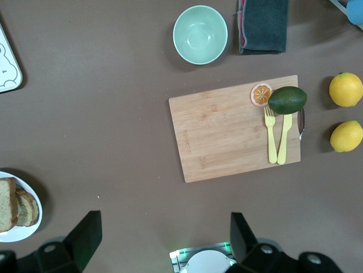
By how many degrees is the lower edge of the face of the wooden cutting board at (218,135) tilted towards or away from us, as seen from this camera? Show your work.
Normal (right, down, forward): (0.02, 0.27, -0.96)
Result: 16° away
